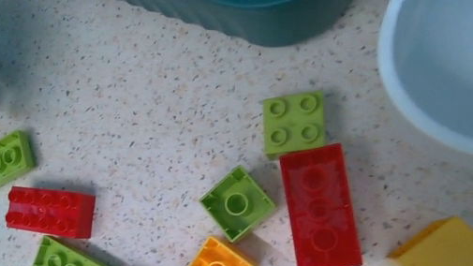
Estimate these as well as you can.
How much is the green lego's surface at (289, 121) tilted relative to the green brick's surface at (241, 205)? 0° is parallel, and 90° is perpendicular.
3°
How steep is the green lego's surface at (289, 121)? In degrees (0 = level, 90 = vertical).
1°
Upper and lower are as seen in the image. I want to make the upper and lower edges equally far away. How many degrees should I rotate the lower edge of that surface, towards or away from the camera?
turn it away from the camera by 19°
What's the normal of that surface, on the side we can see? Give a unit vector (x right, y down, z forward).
[-0.23, -0.29, -0.93]
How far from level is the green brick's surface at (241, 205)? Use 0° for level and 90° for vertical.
3°
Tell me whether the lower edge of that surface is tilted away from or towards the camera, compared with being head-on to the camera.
towards
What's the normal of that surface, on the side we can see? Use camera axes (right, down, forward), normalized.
[-0.19, -0.32, -0.93]
